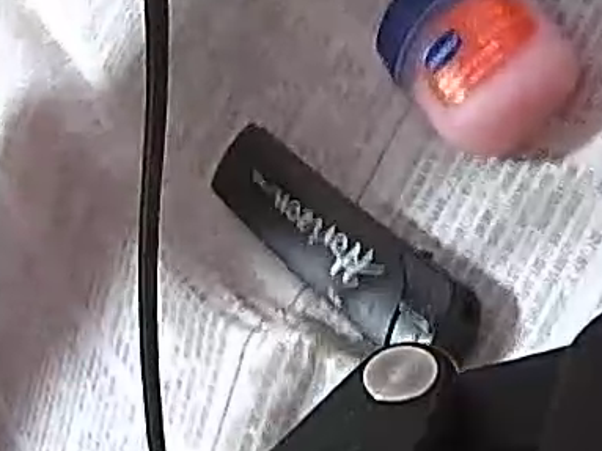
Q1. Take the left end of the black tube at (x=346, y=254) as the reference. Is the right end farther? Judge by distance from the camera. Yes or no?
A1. No.

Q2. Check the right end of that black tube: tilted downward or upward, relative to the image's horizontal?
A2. Down.

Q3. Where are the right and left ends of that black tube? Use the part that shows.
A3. (x=477, y=345) and (x=222, y=154)

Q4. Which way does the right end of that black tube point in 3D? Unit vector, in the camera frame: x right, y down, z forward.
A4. [0.58, 0.42, -0.70]

